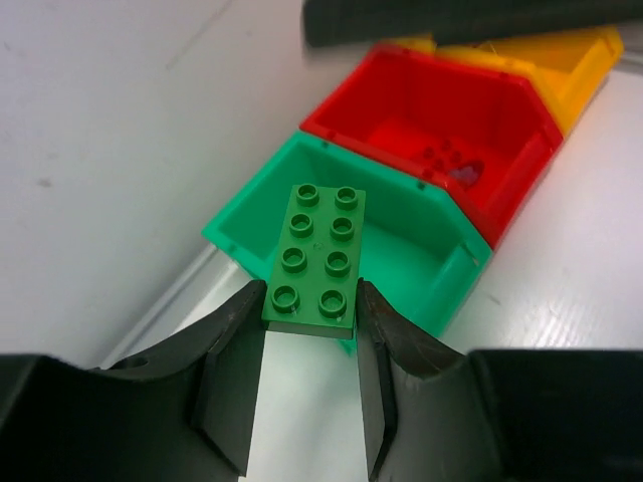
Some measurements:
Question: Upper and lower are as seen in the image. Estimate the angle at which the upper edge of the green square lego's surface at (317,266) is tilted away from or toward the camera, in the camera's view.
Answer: 32 degrees away

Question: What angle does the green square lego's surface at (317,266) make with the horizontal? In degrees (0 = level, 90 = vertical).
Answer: 15 degrees

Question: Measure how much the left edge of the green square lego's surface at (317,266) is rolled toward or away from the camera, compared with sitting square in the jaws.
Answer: 1 degree toward

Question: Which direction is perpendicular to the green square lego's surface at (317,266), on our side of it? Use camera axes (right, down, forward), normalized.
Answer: (0.00, -0.59, -0.81)

